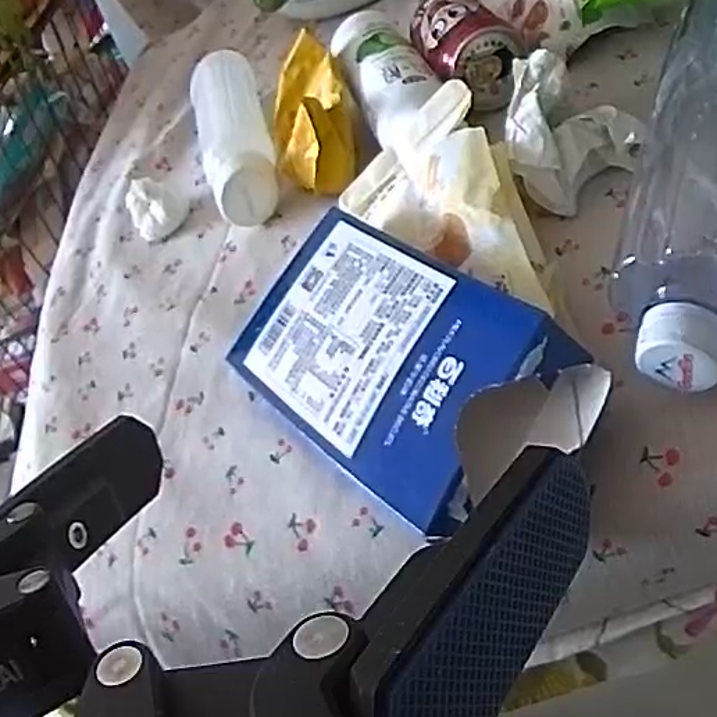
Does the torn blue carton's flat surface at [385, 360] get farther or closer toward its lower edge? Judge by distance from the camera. Closer
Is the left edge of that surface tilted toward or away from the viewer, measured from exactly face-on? Away
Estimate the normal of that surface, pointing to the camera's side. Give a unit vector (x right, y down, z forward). x=-0.63, y=-0.44, z=-0.64
